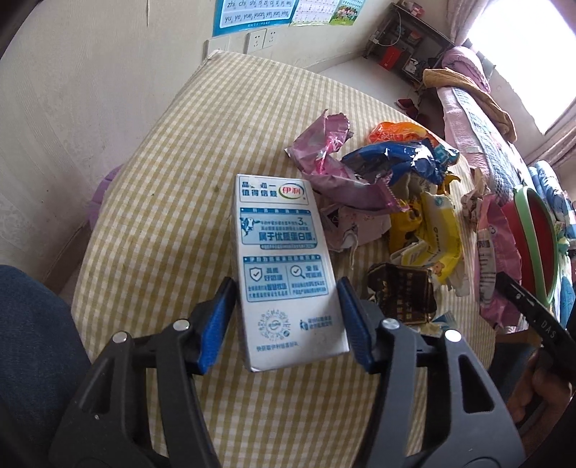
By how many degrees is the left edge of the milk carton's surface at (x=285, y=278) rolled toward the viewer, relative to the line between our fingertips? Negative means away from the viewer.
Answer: 14
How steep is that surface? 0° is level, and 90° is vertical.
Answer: 6°
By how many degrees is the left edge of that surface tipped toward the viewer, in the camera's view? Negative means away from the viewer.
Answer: 15
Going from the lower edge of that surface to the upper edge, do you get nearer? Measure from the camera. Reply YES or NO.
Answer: NO
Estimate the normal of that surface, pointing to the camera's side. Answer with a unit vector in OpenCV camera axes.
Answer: (0.26, -0.45, -0.85)
